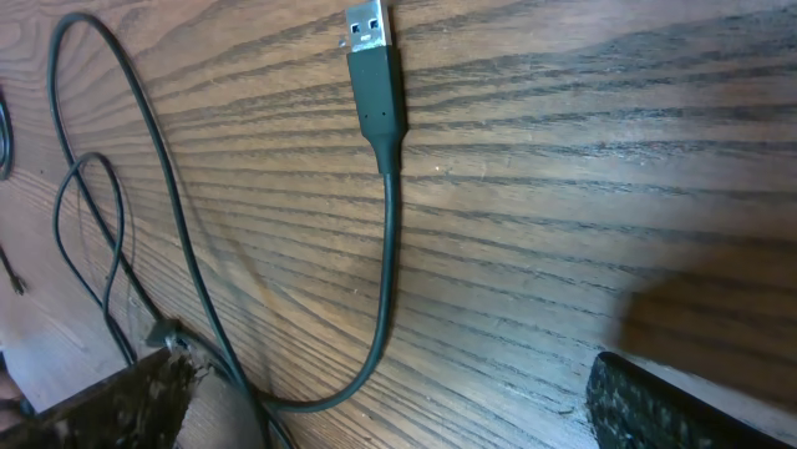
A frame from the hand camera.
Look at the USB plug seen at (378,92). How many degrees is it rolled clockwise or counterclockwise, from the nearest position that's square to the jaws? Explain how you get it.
Ends: upper (361,2); lower (392,173)
Axis, lower to upper (right, down, forward): x=-0.17, y=-0.95, z=-0.27
Fingers: x=0.00, y=-0.42, z=0.91
Result: Counterclockwise by 11 degrees
